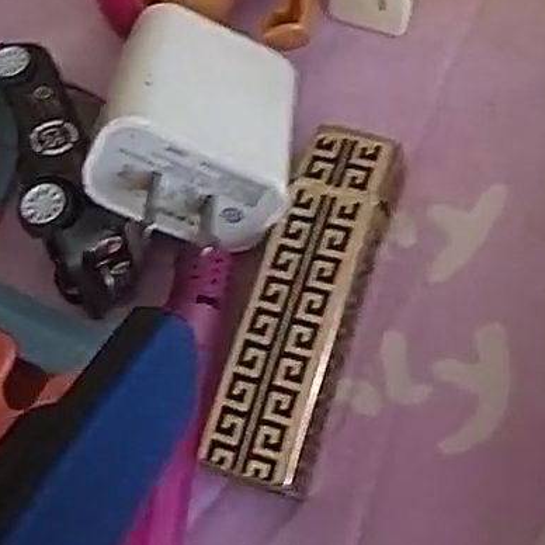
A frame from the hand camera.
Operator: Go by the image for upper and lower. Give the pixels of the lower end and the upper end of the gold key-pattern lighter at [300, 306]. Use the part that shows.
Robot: [241, 483] and [364, 129]
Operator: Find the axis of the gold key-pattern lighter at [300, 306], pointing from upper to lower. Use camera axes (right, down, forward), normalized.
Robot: (-0.35, 0.90, -0.25)
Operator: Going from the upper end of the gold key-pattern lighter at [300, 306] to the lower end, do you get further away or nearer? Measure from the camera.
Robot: Nearer
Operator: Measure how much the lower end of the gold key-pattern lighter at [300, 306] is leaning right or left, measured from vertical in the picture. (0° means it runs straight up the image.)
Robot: Left by 19 deg
